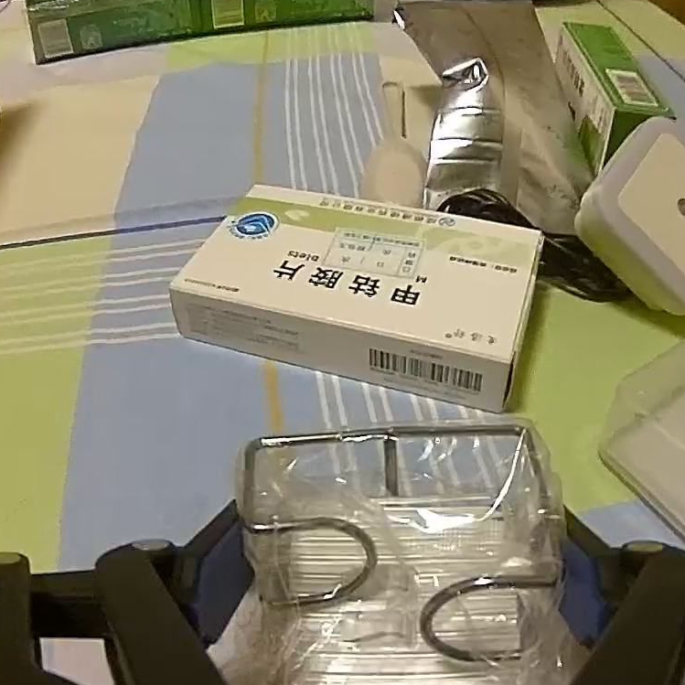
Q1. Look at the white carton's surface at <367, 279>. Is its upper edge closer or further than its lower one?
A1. further

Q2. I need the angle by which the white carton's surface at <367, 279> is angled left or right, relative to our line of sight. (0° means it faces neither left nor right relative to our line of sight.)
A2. left by 2°

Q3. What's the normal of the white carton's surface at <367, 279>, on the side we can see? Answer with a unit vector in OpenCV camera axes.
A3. [-0.05, -0.71, -0.71]

